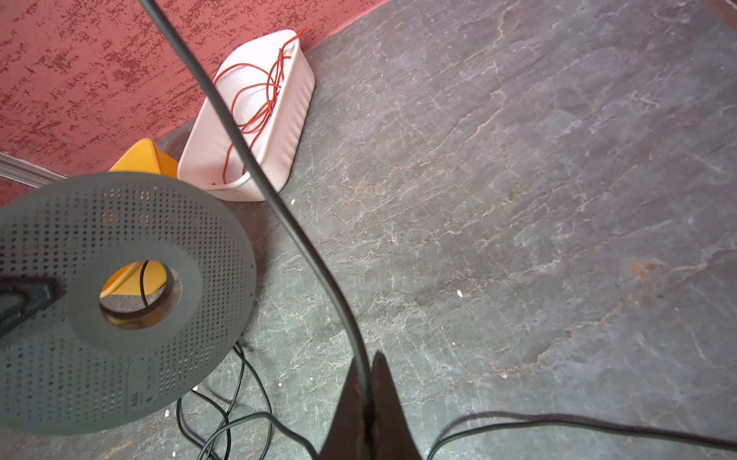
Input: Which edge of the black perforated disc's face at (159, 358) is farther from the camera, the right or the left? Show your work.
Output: Normal (right, down, forward): [0.74, 0.05, -0.67]
Result: The right edge.
